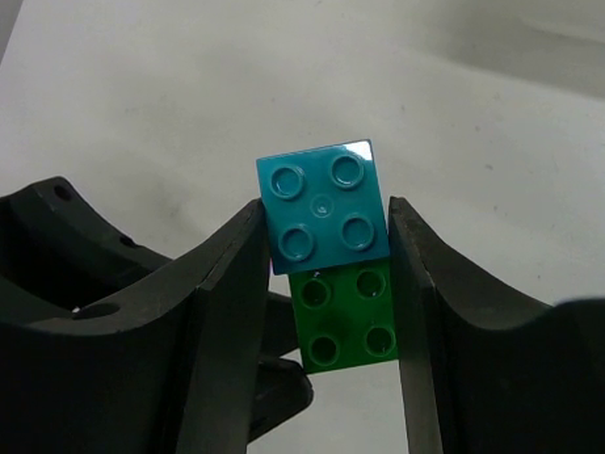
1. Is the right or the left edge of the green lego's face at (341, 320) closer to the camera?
Right
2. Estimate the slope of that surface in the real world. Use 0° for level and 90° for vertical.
22 degrees
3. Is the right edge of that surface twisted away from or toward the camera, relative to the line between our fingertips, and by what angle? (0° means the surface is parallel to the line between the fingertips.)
8 degrees toward
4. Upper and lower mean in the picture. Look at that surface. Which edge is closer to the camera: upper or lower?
Upper
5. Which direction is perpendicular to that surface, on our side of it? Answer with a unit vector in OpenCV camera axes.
[-0.24, 0.18, -0.95]
